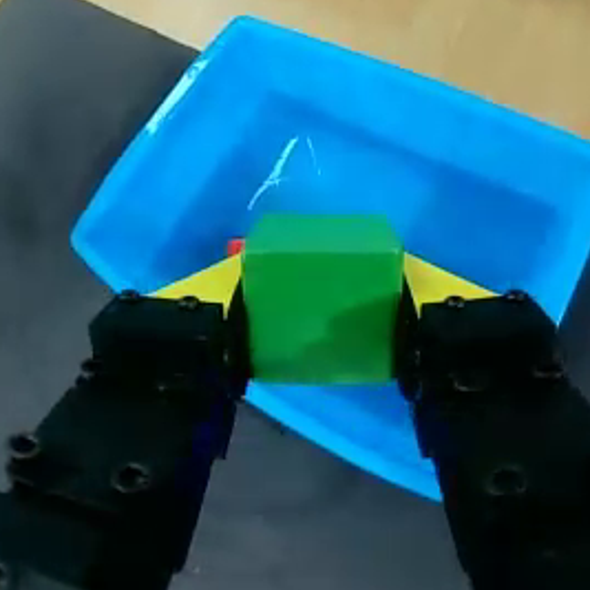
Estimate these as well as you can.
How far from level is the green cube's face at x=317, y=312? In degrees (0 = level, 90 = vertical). 35 degrees.
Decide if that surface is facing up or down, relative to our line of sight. Down.
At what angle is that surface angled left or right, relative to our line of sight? 1 degree left.
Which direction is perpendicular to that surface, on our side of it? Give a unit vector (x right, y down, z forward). (-0.06, 0.42, -0.91)
